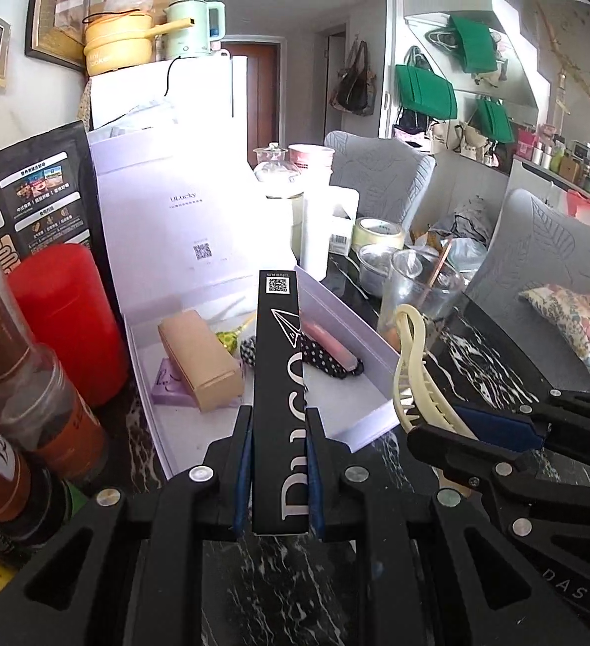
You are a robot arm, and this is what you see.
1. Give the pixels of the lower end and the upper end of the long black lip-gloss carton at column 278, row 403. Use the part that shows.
column 279, row 534 and column 277, row 270
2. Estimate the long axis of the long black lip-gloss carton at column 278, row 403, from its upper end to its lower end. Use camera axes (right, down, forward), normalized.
[0.04, 0.80, -0.60]
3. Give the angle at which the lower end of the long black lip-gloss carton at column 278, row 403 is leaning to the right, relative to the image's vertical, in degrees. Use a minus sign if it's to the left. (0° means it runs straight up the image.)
1
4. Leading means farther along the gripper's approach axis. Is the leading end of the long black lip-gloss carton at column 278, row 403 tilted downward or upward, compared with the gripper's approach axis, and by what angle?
40° upward
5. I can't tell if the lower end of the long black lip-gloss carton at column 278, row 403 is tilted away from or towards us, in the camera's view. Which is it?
towards us
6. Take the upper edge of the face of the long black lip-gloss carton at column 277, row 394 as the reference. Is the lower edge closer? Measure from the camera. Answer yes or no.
yes
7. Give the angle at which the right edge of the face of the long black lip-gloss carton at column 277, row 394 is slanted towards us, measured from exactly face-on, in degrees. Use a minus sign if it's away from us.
-1
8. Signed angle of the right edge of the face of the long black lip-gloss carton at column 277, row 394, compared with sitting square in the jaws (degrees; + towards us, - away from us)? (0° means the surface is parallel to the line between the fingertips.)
0
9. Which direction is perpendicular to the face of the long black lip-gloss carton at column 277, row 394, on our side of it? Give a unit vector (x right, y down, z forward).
[0.06, -0.61, -0.79]
